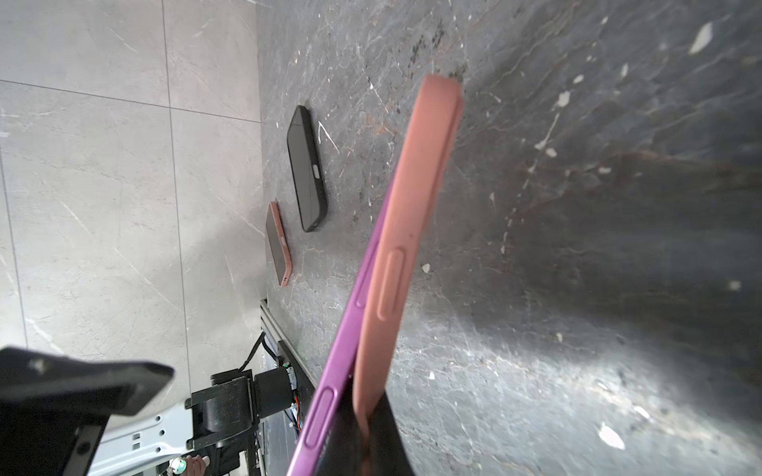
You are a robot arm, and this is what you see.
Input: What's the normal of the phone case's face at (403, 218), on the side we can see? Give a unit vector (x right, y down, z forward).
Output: x=0.05, y=0.02, z=-1.00
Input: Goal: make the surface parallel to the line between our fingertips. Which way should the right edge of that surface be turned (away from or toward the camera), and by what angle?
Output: turn it away from the camera by 1°
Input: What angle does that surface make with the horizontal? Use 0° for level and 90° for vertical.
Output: 58°
